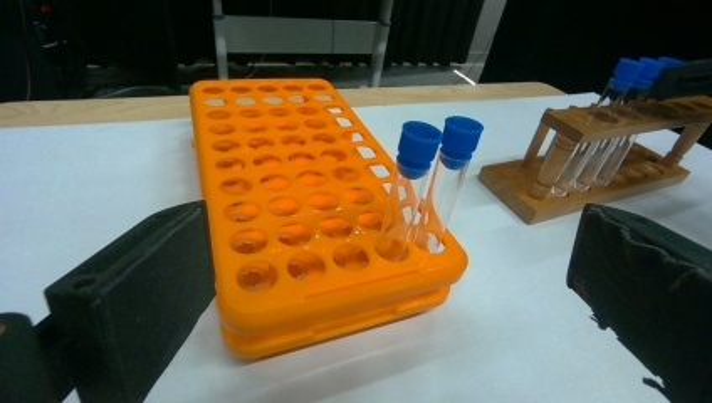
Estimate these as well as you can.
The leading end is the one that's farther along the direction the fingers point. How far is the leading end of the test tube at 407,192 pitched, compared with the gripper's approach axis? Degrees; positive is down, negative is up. 66
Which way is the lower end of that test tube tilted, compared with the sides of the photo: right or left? Left.
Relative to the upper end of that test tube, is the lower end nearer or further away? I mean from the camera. Further away.
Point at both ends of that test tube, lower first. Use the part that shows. 391,260 and 423,122
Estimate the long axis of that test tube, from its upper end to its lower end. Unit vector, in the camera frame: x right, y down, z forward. (-0.08, 0.73, 0.67)
